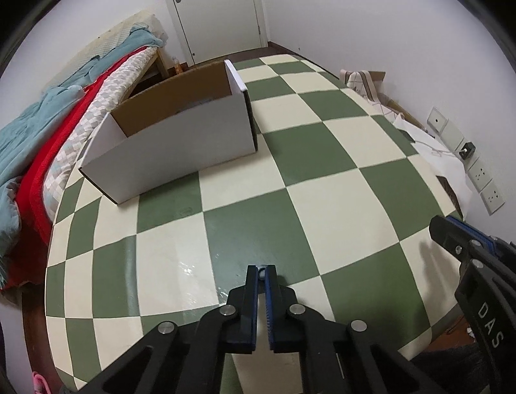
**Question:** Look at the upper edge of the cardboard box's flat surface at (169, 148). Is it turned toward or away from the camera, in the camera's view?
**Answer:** Toward

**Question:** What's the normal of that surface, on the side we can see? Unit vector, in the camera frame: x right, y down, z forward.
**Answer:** [0.26, 0.79, -0.56]

